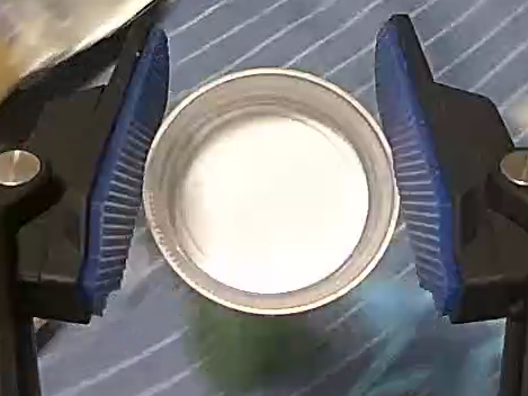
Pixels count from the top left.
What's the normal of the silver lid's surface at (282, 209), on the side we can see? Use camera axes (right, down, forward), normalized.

x=-0.07, y=-0.05, z=-1.00

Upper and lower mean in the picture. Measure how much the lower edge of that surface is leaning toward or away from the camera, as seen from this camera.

toward the camera by 2°

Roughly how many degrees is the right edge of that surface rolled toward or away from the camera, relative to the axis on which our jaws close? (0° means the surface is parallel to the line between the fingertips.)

toward the camera by 4°

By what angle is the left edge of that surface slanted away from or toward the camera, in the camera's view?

away from the camera by 2°

